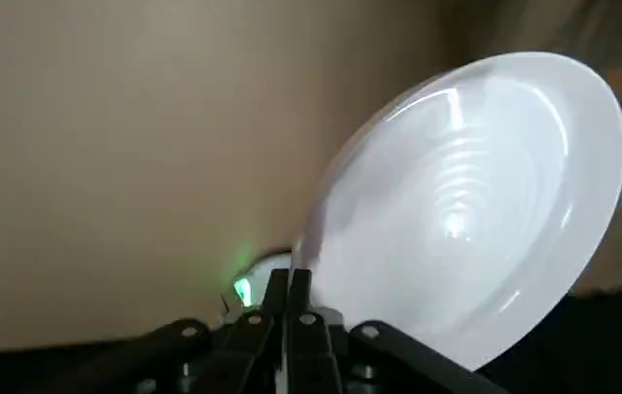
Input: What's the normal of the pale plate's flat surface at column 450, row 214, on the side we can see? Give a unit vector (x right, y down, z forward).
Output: [0.27, 0.42, -0.87]
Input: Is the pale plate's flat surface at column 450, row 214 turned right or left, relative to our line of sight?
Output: right
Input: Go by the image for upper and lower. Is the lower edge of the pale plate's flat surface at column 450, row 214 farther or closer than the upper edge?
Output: farther
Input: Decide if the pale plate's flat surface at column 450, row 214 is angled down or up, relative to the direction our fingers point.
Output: down
